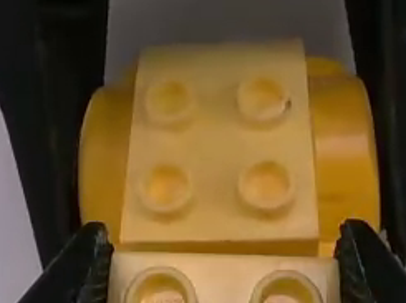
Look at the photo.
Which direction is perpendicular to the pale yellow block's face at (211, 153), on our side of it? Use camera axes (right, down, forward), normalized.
[-0.07, -0.44, -0.90]
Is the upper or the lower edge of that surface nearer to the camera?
lower
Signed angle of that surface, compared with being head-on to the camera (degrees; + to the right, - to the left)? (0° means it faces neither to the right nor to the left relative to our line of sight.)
-4
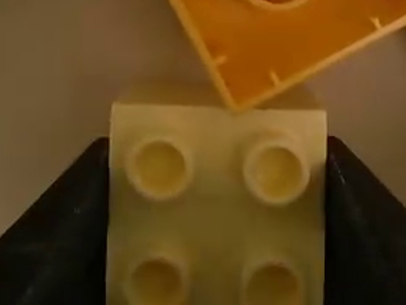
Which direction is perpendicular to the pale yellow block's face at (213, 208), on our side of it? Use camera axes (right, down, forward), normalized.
[-0.04, 0.24, -0.97]
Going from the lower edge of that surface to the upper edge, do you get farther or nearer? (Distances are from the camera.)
nearer
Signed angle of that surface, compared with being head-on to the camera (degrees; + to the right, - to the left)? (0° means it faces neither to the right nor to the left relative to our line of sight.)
-1
